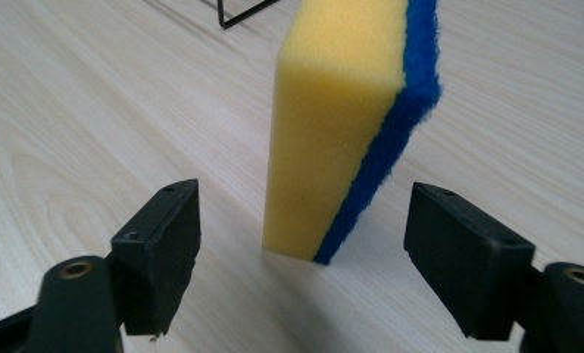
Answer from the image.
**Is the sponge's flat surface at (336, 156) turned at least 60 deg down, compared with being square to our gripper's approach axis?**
No.

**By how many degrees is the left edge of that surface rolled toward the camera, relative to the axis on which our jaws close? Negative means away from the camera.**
-13

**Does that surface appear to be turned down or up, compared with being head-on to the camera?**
Down.

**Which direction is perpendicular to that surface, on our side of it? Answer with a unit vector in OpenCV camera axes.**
x=-0.19, y=0.81, z=-0.56

